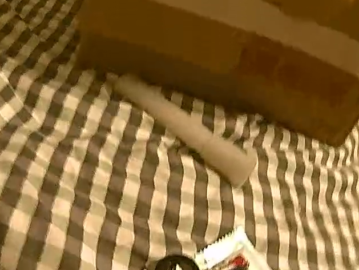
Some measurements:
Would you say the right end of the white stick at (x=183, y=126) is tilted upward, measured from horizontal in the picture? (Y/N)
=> N
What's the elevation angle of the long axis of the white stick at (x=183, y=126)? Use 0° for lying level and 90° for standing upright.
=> 2°
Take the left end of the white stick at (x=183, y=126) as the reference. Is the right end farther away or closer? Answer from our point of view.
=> Closer
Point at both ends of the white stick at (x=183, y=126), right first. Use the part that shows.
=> (x=248, y=179) and (x=115, y=76)
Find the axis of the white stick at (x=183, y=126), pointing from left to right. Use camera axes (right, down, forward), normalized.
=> (0.76, 0.59, -0.28)
